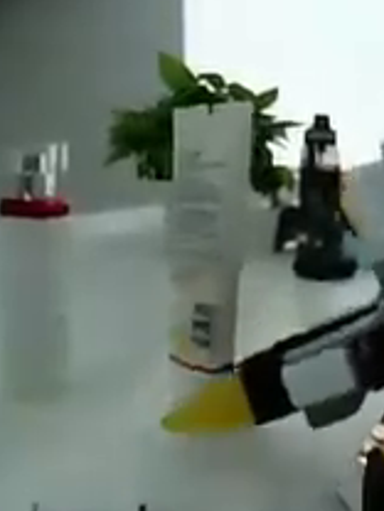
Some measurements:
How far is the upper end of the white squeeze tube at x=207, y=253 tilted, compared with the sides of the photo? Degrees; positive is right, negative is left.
4
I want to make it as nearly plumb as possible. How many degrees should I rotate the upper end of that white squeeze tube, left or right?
turn it 1 degree left
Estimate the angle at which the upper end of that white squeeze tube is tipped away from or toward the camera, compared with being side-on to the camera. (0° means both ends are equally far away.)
4 degrees toward the camera
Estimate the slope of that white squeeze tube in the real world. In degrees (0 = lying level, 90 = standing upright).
85 degrees
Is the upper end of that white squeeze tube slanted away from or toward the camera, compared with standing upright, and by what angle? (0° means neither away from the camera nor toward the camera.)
5 degrees away from the camera
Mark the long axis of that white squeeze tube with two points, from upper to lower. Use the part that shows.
x=212, y=102 and x=193, y=403
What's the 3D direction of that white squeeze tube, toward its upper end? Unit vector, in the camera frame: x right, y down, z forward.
[0.06, -1.00, -0.08]
